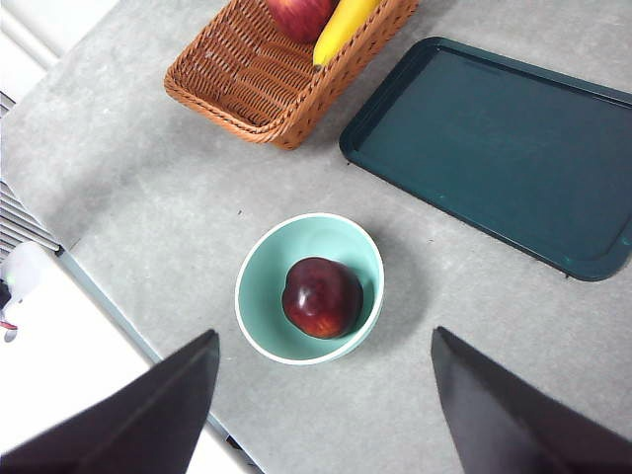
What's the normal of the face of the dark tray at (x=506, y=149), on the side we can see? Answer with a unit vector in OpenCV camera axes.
x=-0.34, y=-0.43, z=-0.84
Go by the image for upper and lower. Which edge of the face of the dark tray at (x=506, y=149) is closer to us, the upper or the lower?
Lower.
